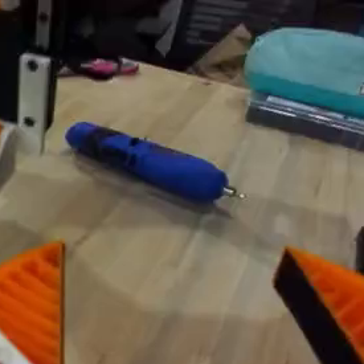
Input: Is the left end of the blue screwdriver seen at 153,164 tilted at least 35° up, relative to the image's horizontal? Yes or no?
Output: No.
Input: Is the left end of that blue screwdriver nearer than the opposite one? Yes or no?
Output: No.
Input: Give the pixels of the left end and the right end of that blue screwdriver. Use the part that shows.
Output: 67,130 and 243,199
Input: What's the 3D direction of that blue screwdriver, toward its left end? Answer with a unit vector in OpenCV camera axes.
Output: (-0.88, -0.37, 0.29)
